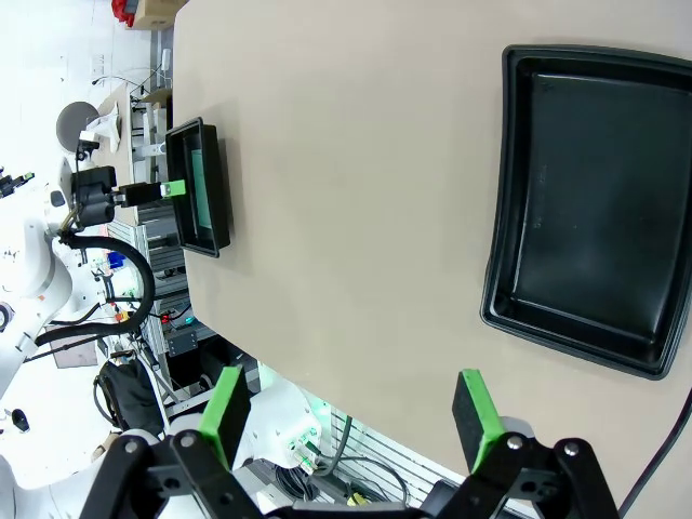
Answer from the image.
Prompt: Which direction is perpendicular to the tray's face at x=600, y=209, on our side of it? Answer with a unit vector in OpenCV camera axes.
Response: x=-0.69, y=0.20, z=-0.70

